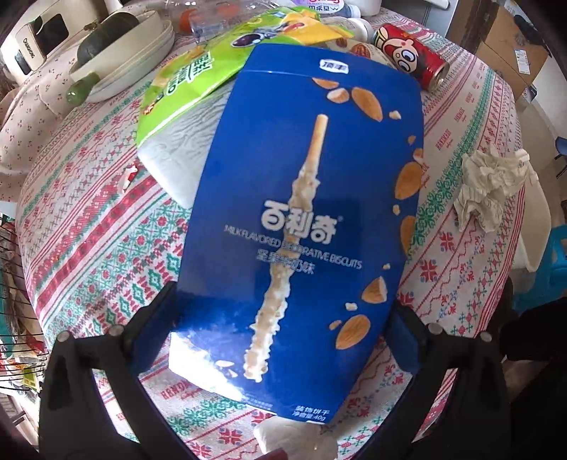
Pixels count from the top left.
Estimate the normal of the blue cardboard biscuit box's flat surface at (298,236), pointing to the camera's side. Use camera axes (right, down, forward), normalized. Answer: (-0.11, -0.01, -0.99)
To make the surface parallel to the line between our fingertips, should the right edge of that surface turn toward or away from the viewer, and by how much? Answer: Turn it away from the viewer by 9 deg.
